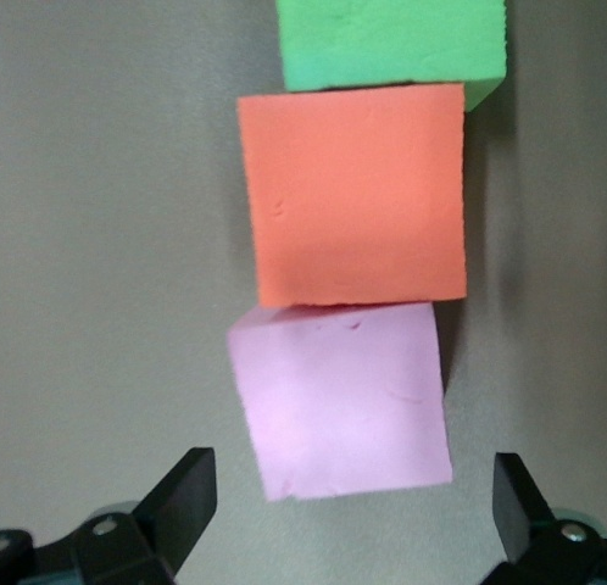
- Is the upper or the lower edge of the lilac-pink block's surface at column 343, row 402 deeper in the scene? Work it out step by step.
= Normal (right, down, forward): (-0.16, 0.21, -0.96)
Result: lower
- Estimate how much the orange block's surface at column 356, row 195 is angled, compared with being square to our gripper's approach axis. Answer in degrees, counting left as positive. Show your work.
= Normal (right, down, forward): (-0.16, 0.22, -0.96)
Fingers: (0.17, -0.08, 0.98)
Result: 0
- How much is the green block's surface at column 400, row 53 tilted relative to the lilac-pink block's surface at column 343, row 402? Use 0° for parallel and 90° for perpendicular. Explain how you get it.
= Normal (right, down, forward): (-0.16, 0.23, -0.96)
Other normal: (-0.16, 0.21, -0.96)
Result: 1°
